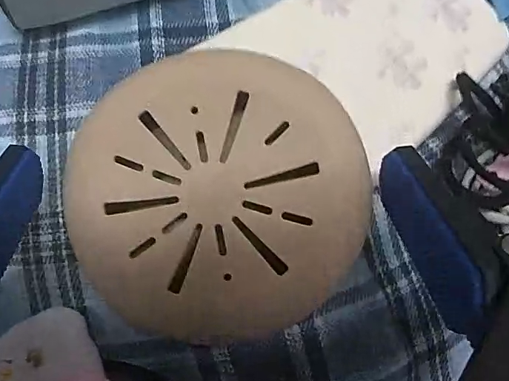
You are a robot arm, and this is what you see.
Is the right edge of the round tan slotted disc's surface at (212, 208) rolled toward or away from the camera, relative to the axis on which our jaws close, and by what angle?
6° toward the camera

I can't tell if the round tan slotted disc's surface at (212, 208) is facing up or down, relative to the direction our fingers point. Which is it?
up

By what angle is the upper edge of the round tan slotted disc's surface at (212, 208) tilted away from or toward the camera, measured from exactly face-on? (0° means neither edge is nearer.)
4° away from the camera

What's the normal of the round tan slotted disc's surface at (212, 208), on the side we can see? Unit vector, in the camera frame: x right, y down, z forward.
[0.00, -0.12, -0.99]

